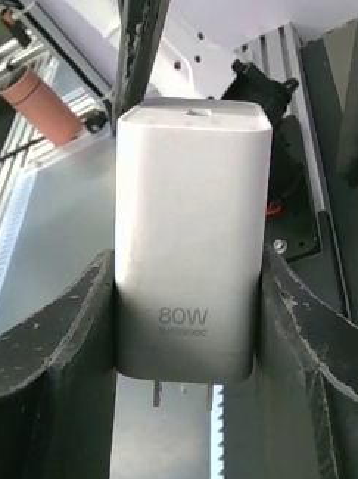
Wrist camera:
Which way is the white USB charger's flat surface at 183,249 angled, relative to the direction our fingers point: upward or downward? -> Up.
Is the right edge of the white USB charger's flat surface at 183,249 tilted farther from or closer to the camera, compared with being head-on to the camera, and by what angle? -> 3 degrees closer.
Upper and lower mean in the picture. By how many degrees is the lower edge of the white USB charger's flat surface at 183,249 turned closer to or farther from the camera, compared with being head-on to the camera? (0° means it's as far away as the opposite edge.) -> 18 degrees farther.
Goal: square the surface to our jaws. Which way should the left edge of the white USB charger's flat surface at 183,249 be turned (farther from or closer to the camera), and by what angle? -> Turn it 2 degrees closer to the camera.
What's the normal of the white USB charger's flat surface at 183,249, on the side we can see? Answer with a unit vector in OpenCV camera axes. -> x=-0.06, y=0.29, z=-0.96
